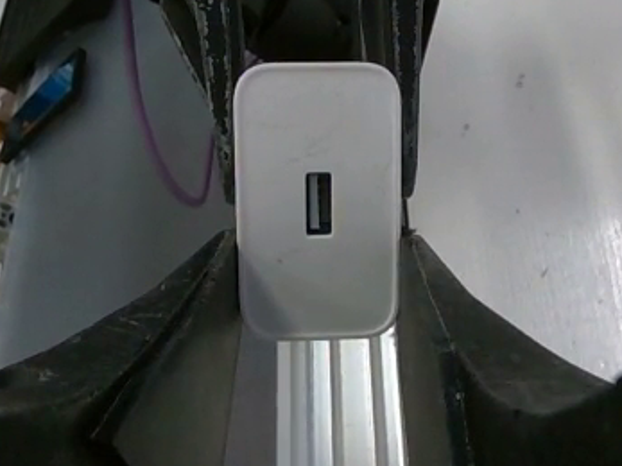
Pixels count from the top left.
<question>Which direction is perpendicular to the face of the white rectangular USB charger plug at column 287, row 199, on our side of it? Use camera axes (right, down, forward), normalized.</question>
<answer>x=0.00, y=0.23, z=-0.97</answer>
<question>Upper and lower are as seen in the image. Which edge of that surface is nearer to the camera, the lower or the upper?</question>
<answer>the upper edge</answer>
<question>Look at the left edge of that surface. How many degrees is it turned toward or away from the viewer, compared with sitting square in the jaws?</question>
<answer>3 deg toward the viewer</answer>
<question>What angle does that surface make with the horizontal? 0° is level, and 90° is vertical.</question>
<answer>54 deg</answer>
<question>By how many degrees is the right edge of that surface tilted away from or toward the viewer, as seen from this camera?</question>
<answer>2 deg toward the viewer</answer>
